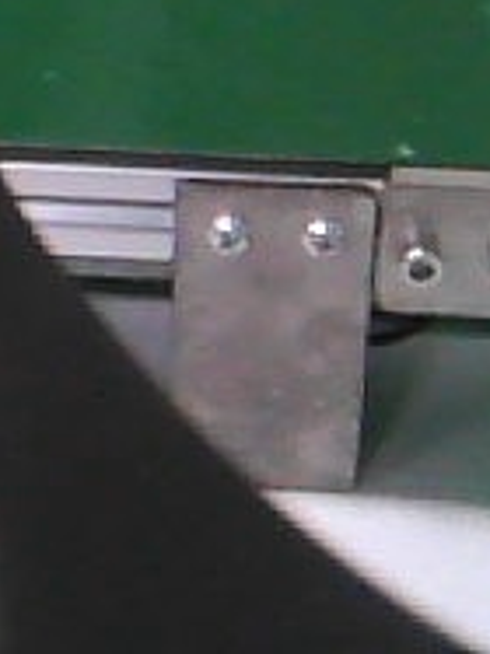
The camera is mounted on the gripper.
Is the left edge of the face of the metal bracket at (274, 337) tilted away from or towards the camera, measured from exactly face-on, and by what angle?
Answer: 2° towards
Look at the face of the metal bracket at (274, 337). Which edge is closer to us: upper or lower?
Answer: upper
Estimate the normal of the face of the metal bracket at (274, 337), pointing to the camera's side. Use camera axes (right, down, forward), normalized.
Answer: [0.02, 0.68, -0.73]
